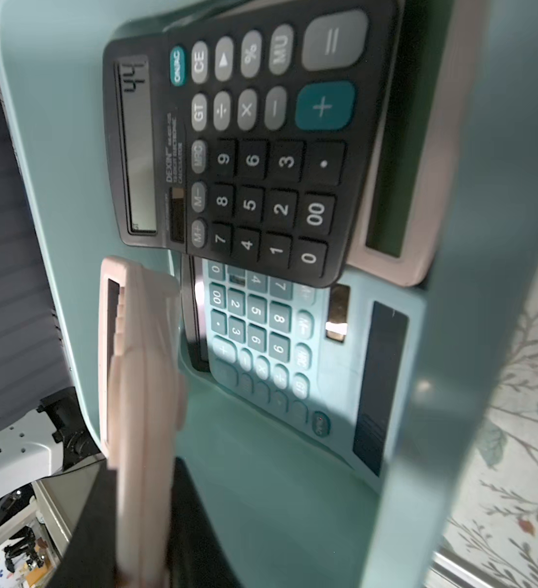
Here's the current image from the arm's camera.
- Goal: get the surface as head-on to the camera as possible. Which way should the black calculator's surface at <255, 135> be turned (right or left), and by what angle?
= turn it 23° right
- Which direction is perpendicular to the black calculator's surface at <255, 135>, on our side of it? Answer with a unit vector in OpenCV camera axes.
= [-0.36, 0.38, -0.85]
